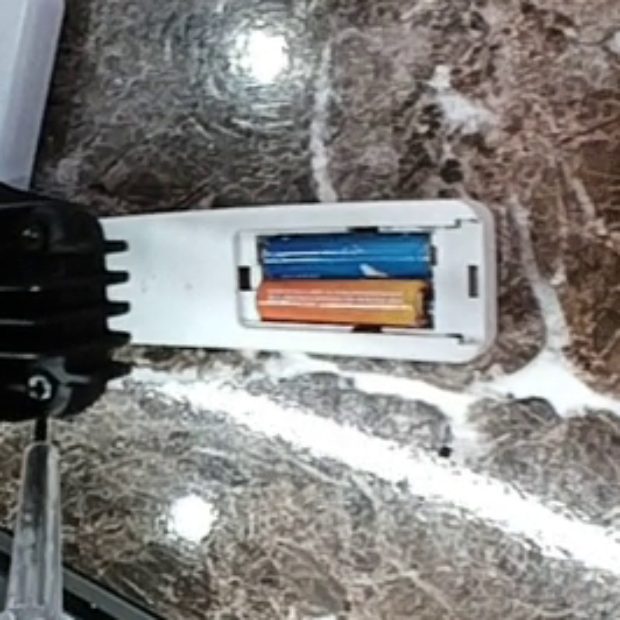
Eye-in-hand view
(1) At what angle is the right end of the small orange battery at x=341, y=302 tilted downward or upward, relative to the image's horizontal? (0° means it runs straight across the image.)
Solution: down by 1°
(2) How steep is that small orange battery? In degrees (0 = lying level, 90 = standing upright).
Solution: 1°
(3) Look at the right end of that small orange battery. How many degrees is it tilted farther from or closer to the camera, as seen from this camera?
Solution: closer by 22°
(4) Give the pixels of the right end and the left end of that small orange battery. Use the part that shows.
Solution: x=425, y=304 and x=257, y=301
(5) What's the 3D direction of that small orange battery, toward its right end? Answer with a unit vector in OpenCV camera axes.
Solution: x=0.91, y=0.01, z=-0.41
